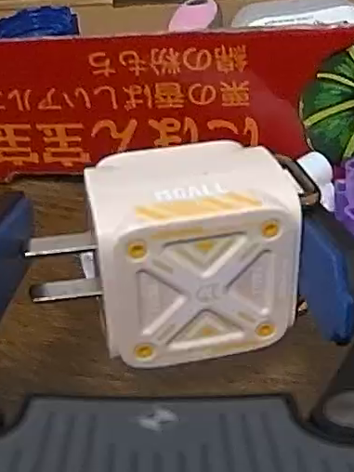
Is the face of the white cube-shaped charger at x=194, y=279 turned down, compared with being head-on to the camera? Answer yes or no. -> yes
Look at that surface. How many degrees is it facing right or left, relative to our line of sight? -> 11° right
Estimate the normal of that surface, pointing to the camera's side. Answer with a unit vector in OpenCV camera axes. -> x=0.14, y=0.47, z=-0.87
